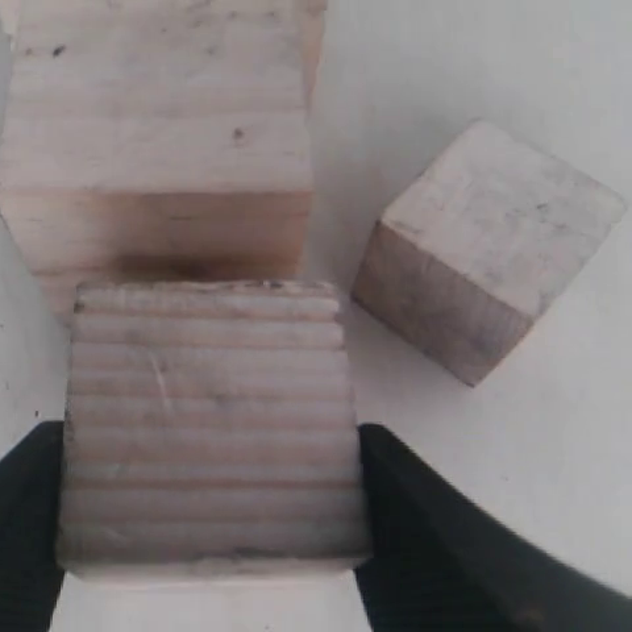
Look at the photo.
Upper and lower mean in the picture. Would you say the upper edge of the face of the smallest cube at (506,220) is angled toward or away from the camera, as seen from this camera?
Away from the camera
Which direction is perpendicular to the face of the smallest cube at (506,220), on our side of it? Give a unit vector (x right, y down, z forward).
[0.09, -0.45, -0.89]
